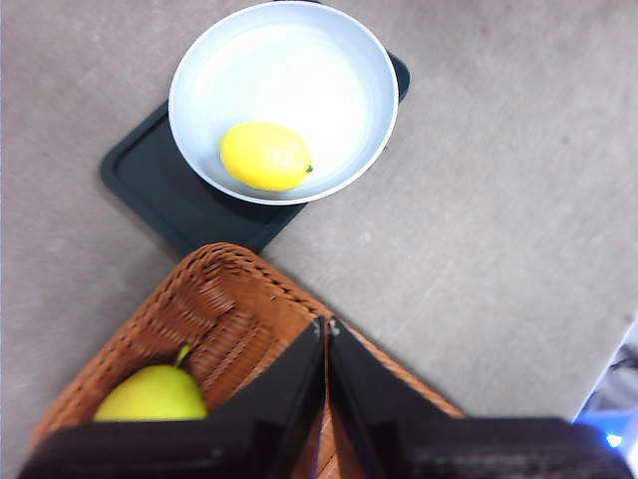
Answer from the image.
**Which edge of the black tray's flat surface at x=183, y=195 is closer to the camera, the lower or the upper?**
The lower edge.

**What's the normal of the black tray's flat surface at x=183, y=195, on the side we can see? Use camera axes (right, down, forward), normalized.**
(-0.03, -0.30, -0.95)

